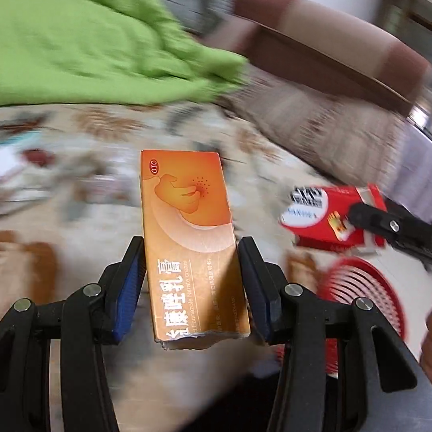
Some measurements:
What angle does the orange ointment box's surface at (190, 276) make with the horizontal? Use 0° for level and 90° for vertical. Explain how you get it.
Normal (right, down, forward): (0.38, -0.37, -0.85)
Up: (0.36, -0.69, -0.63)
Result: 22°.
